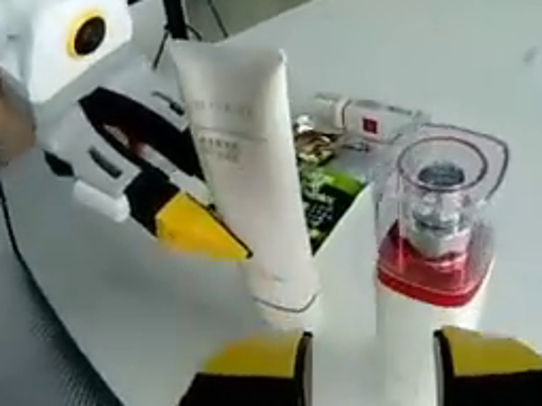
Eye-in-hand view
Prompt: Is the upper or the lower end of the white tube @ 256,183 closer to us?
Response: upper

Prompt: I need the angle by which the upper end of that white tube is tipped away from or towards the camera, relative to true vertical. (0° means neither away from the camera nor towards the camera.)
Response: away by 7 deg

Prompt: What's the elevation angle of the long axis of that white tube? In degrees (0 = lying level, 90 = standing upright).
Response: 83 deg

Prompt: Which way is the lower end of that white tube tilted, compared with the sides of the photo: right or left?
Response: right

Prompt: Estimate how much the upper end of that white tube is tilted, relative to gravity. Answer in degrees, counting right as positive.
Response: 1

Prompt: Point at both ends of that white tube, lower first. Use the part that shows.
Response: 298,332 and 223,31

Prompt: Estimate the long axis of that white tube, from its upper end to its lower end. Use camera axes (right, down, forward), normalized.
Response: (0.19, 0.81, 0.55)

